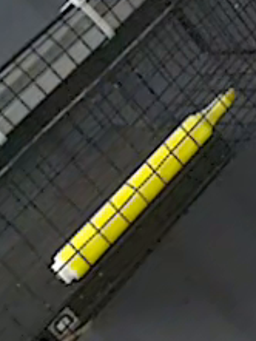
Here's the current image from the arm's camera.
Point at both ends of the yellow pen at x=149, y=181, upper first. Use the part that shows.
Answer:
x=231, y=91 and x=59, y=278
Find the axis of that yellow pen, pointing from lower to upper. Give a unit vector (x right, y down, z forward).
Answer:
[0.66, -0.70, 0.28]
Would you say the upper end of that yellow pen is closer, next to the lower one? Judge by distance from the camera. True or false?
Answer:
false
